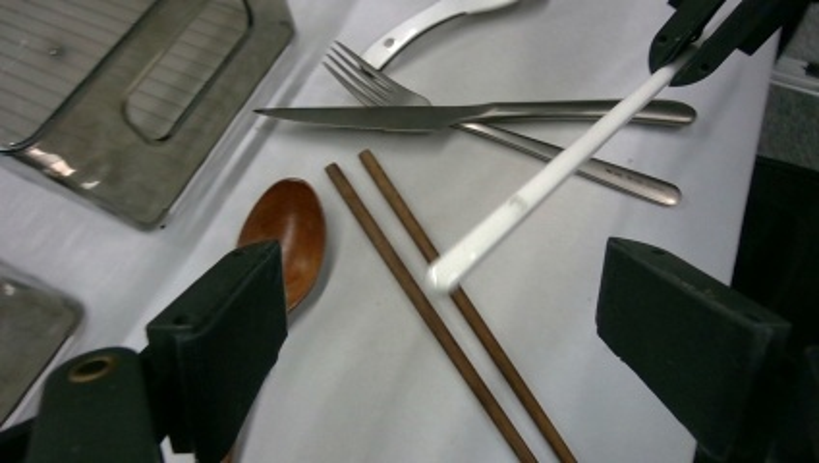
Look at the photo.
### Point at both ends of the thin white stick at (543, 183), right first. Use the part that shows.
(685, 55) and (430, 287)

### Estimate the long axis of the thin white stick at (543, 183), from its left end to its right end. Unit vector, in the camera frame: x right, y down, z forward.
[0.71, -0.57, 0.41]

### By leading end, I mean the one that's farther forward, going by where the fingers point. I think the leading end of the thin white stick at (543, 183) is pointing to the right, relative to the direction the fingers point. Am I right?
Yep

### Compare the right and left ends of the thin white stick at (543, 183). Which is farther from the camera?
Right

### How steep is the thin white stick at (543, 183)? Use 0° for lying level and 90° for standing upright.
11°

